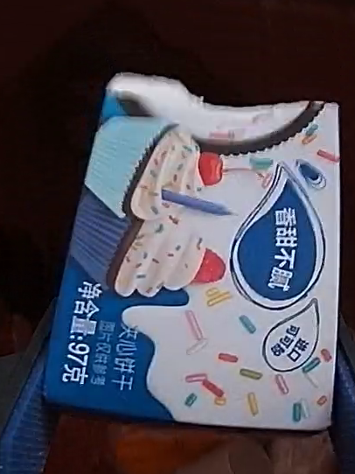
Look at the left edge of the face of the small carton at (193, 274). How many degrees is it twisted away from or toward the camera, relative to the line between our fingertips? away by 4 degrees
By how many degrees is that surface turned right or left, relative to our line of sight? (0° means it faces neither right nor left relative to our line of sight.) left by 4 degrees
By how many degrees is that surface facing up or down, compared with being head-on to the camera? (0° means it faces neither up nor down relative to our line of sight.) up by 17 degrees
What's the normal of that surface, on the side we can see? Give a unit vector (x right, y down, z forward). (-0.09, -0.36, -0.93)
